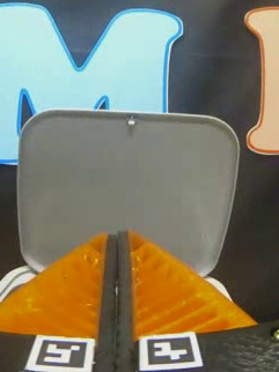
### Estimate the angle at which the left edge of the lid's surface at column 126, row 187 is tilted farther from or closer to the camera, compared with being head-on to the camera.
Closer to the camera by 6°

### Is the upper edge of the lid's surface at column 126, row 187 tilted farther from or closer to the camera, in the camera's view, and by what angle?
Closer to the camera by 21°

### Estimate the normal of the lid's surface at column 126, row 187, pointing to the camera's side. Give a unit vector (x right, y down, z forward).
[0.13, 0.35, -0.93]

